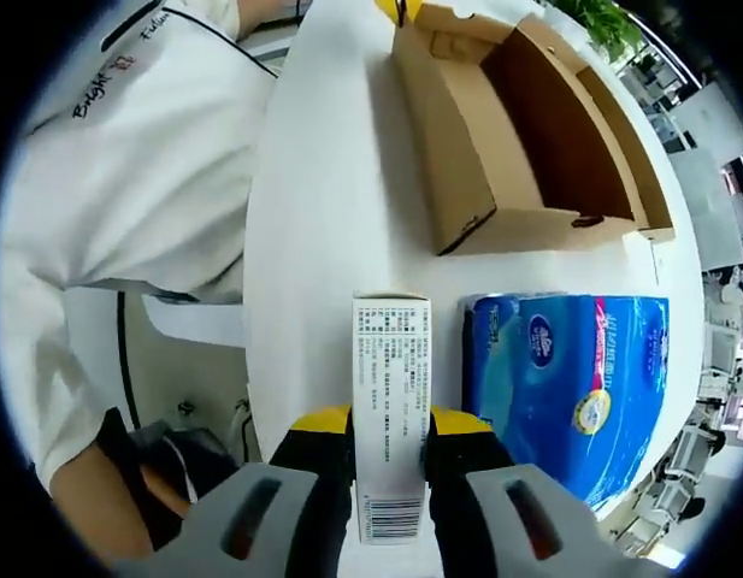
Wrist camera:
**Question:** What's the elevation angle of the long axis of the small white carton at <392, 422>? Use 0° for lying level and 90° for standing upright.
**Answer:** 7 degrees

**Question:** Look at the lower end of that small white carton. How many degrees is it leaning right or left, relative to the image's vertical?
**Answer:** left by 2 degrees

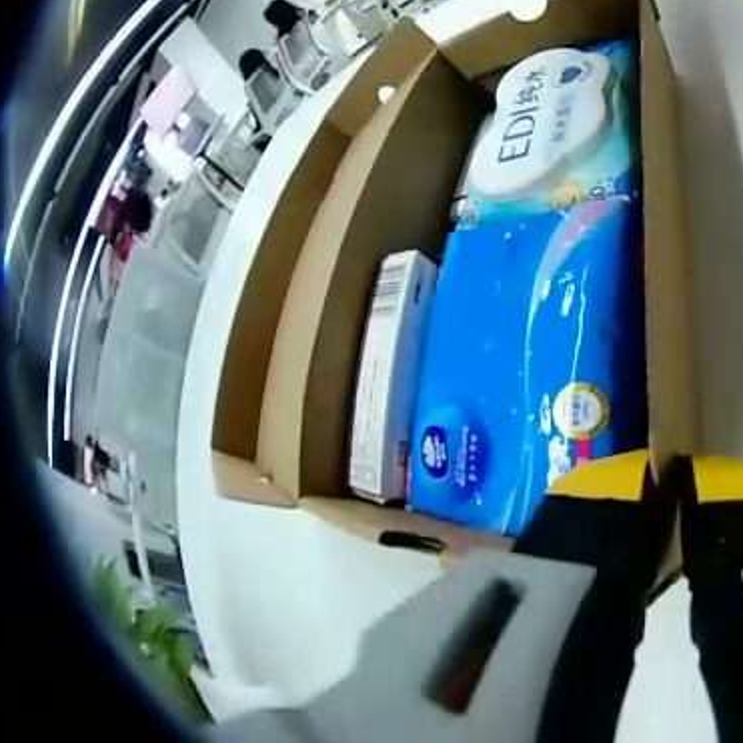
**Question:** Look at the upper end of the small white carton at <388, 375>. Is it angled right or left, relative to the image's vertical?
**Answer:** right

